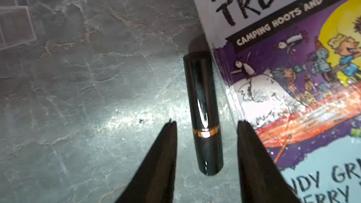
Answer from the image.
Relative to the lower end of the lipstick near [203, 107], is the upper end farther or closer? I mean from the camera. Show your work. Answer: Ends: upper [195, 51]; lower [212, 175]
Axis, lower to upper (right, down, forward): [-0.16, -0.91, -0.38]
Result: Closer
